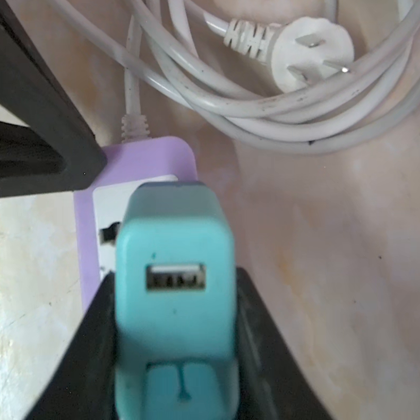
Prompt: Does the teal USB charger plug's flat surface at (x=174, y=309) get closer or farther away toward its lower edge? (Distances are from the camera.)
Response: Farther away.

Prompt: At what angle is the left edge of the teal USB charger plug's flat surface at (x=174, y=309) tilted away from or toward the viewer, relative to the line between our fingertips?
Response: Toward by 1°.

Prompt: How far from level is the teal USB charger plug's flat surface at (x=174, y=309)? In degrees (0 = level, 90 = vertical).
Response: 9°.

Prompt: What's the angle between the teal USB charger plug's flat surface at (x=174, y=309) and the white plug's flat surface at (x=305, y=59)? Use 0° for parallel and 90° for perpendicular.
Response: 15°.

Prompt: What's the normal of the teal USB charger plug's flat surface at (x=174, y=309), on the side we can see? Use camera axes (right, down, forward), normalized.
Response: x=0.12, y=0.23, z=-0.96

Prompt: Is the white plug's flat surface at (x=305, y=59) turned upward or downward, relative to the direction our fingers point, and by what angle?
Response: Up by 17°.

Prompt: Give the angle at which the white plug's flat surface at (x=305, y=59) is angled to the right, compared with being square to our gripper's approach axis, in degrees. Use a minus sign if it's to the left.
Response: -2

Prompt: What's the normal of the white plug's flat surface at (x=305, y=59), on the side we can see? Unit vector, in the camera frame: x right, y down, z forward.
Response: x=0.06, y=0.47, z=-0.88

